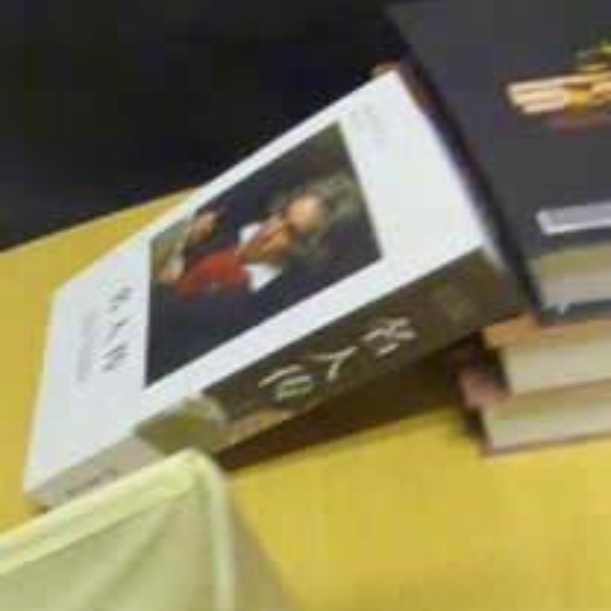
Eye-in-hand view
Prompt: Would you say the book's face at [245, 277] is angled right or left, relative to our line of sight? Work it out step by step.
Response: Normal (right, down, forward): x=-0.62, y=-0.58, z=-0.53
Result: Left.

